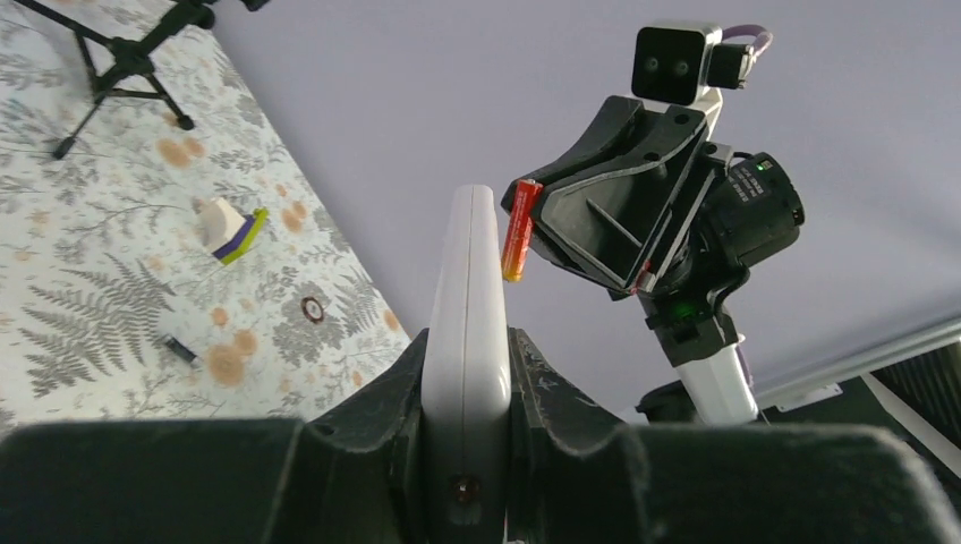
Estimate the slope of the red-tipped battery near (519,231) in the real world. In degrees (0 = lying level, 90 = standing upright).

39 degrees.

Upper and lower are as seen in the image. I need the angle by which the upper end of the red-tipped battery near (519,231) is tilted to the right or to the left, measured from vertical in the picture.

To the right by 10 degrees.

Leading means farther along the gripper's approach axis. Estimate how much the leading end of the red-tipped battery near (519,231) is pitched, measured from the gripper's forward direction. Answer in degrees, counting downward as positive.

-57

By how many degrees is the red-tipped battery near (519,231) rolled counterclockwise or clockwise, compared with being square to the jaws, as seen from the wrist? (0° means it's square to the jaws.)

Clockwise by 10 degrees.

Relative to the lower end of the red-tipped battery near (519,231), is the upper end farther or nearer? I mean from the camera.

Nearer.

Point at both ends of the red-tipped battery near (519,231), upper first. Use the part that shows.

(528,179) and (510,281)

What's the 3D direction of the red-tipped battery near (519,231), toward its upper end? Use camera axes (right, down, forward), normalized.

(0.15, -0.95, -0.28)

